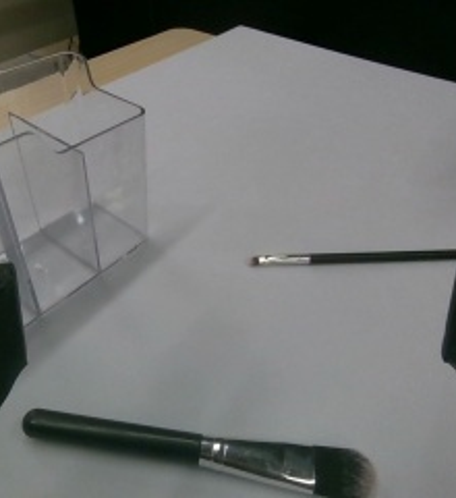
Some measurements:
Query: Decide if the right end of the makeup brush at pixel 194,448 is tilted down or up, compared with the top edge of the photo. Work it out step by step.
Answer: Ends: right 373,477; left 23,420
Result: down
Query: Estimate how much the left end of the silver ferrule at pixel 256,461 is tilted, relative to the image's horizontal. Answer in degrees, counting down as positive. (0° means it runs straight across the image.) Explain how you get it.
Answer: Ends: left 200,452; right 314,469
Result: -9
